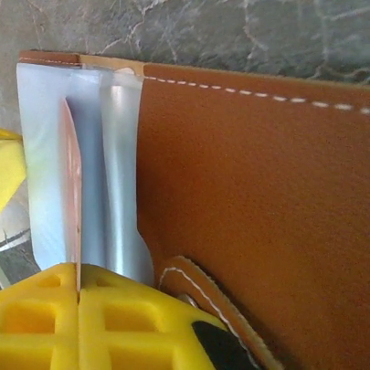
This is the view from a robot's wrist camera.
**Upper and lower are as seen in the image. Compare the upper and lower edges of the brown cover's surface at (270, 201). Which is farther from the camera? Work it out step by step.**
Normal (right, down, forward): [-0.69, 0.21, -0.69]
Result: Lower.

